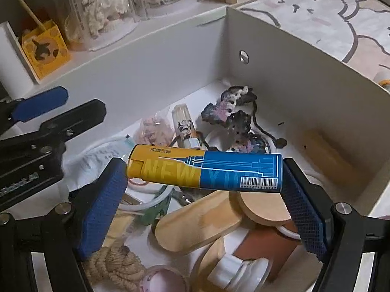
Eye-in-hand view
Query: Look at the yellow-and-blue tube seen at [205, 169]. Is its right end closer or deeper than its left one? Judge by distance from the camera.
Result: Closer.
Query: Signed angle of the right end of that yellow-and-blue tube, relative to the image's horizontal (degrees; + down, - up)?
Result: 5
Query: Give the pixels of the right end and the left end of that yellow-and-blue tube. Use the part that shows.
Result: [282, 174] and [127, 160]
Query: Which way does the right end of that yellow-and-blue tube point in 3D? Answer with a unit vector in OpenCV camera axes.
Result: [0.96, 0.07, -0.26]
